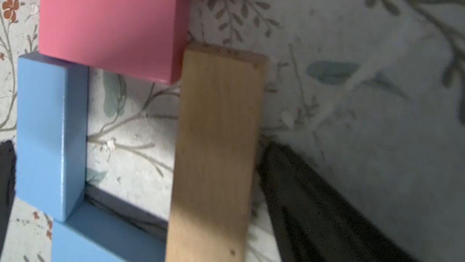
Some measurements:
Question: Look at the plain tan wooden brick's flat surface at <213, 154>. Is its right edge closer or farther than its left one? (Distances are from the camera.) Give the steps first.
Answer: Normal (right, down, forward): [-0.19, 0.39, -0.90]
Result: Closer

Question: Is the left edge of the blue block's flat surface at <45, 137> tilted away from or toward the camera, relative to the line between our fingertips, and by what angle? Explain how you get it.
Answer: Normal (right, down, forward): [-0.20, 0.40, -0.90]
Line between the fingertips: [0.96, -0.05, 0.27]
Result: 27 degrees away

